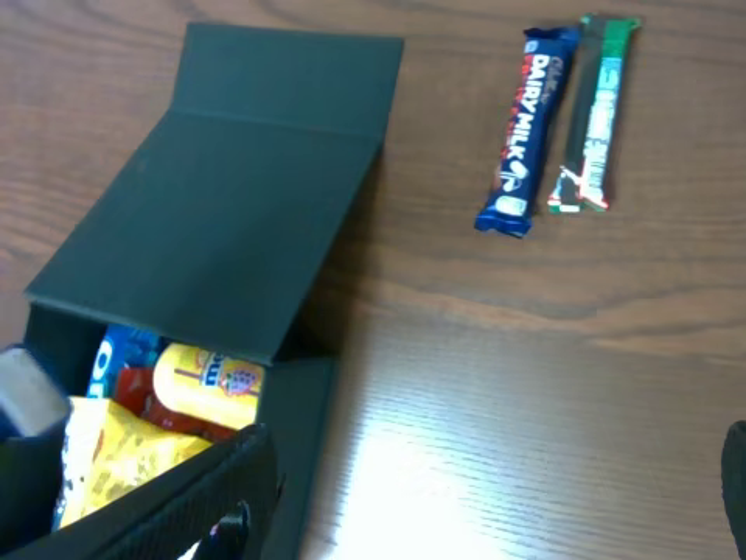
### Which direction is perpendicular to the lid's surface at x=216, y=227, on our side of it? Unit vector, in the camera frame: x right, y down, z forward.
x=-0.31, y=-0.49, z=-0.82

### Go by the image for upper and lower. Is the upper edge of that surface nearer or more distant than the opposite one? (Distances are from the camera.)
More distant

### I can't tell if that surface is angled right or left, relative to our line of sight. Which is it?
Left

